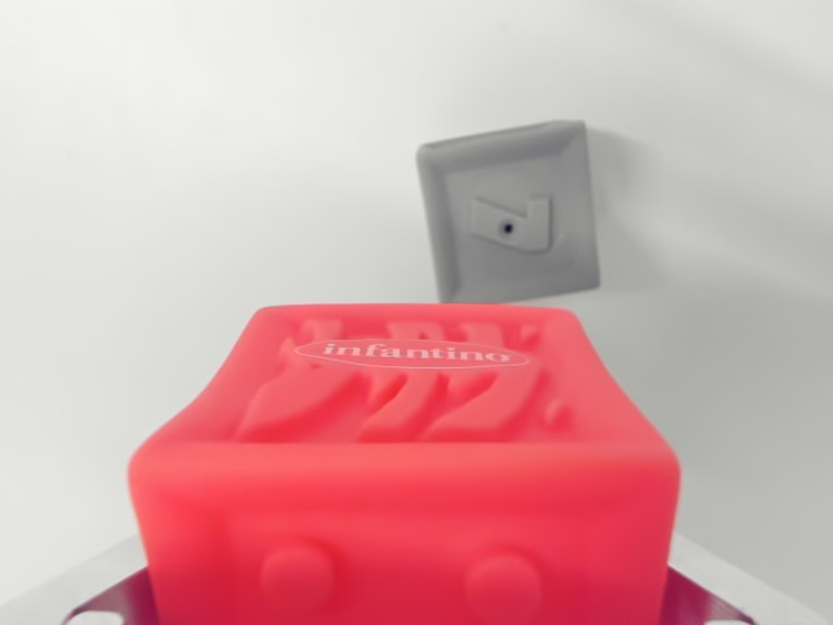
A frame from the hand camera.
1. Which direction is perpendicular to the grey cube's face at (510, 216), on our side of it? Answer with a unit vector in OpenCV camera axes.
x=-0.07, y=0.30, z=-0.95
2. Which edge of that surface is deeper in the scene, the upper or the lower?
Lower.
